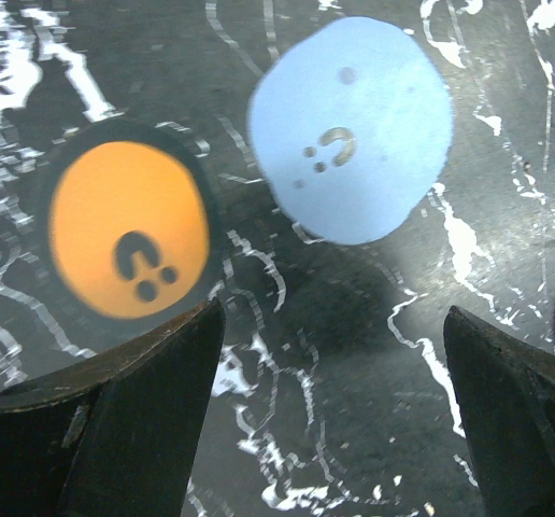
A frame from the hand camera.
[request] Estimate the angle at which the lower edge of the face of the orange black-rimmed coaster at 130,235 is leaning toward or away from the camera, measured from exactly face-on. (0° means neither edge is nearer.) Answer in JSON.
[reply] {"direction": "away", "degrees": 7}
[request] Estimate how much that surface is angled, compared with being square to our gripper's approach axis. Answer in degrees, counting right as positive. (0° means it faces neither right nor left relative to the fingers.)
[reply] 4
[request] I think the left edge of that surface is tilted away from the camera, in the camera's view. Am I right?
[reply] Yes
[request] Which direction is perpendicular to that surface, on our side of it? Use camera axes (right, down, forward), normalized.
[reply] (-0.09, 0.17, -0.98)
